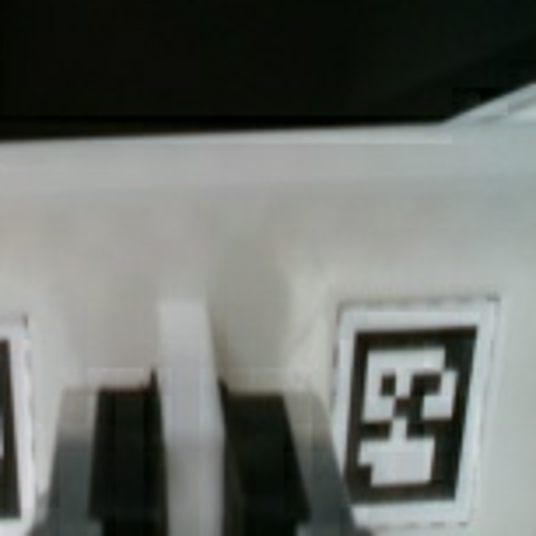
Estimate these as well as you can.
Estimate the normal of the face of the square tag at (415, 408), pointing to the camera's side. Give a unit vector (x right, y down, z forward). (0.22, 0.41, -0.88)
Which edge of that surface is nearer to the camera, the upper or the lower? the upper edge
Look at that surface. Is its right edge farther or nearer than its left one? farther
